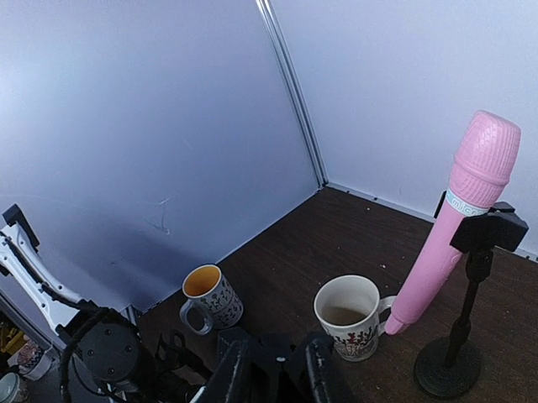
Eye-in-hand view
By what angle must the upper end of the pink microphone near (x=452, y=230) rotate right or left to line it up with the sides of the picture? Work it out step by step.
Ends: upper (x=497, y=116); lower (x=389, y=334)
Result: Turn it left by 26 degrees.

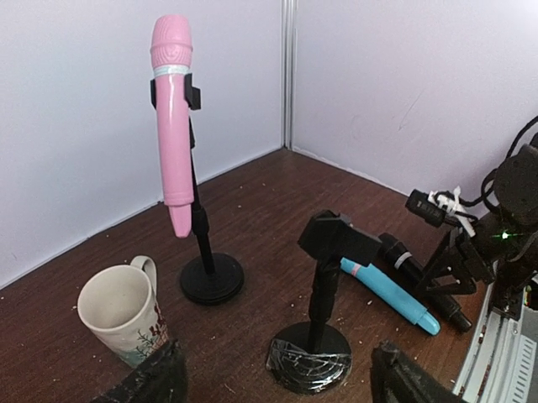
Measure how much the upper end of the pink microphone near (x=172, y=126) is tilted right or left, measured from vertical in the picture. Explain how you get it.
Ends: upper (x=171, y=15); lower (x=183, y=237)
Result: Left by 3 degrees.

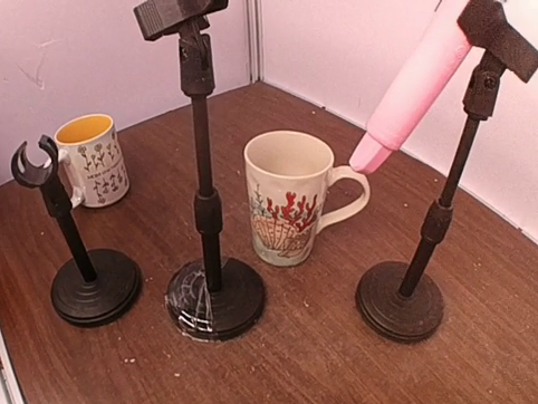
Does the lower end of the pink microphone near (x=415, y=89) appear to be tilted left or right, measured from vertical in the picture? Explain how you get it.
Ends: lower (x=358, y=172); upper (x=470, y=1)
Result: Left.

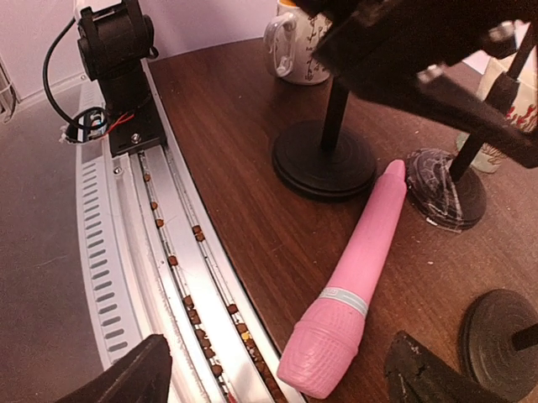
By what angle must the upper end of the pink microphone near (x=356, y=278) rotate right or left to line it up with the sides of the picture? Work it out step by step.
Ends: upper (x=400, y=160); lower (x=299, y=390)
Result: Turn it left by 24 degrees.

